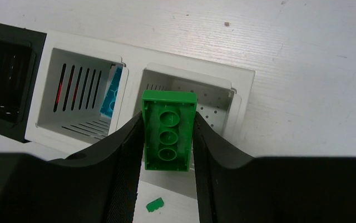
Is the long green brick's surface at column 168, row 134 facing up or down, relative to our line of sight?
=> down
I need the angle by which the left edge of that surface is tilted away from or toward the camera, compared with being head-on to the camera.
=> 3 degrees away from the camera
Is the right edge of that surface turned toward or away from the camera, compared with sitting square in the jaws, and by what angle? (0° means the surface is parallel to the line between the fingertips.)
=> 0 degrees
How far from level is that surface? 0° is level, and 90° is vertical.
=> 32 degrees
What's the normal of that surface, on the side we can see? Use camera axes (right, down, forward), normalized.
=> x=0.00, y=0.57, z=-0.82
